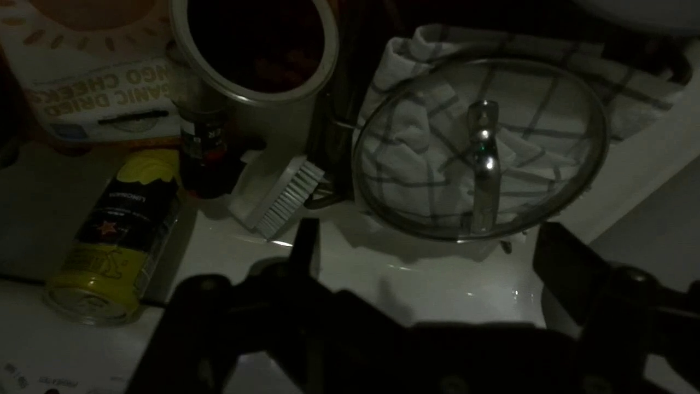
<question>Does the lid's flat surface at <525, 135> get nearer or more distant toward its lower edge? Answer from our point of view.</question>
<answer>More distant</answer>
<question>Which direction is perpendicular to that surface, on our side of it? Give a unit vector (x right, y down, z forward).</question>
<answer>(-0.01, 0.71, -0.71)</answer>
